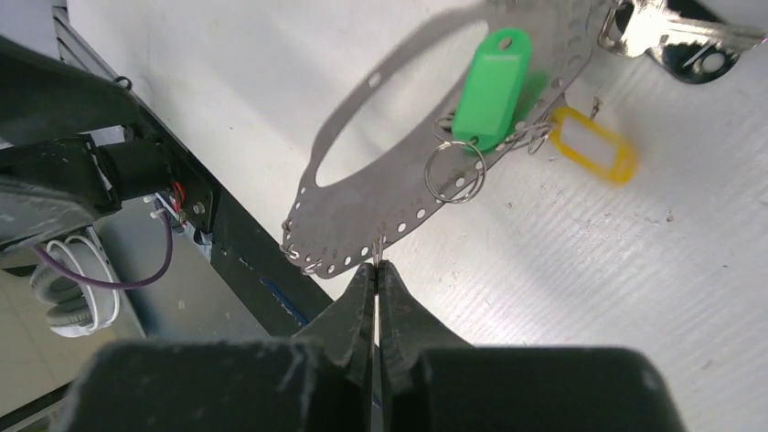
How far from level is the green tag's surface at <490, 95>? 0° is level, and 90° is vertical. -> 10°
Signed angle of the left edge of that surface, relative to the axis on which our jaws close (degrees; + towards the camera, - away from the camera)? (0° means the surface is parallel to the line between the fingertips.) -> -31
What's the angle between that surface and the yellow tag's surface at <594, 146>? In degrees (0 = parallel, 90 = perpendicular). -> 10°
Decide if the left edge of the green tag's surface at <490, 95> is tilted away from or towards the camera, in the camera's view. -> away
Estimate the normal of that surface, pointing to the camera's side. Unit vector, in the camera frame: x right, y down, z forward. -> (-0.51, 0.20, -0.84)
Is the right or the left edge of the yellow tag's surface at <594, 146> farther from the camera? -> left
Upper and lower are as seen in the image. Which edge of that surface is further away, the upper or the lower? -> lower
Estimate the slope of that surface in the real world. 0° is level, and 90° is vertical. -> 0°
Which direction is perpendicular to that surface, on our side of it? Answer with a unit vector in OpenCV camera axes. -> (-0.61, 0.30, -0.73)
